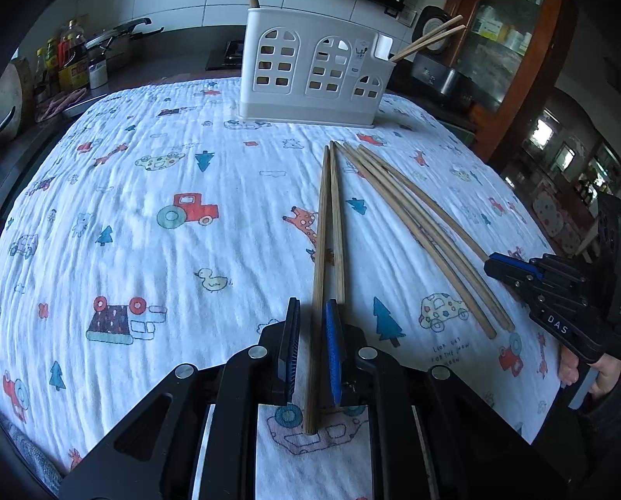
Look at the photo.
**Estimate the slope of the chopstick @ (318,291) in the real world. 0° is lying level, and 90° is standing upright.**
1 degree

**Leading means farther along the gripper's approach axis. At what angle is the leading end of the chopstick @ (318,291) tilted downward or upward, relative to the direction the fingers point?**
Up by 37 degrees

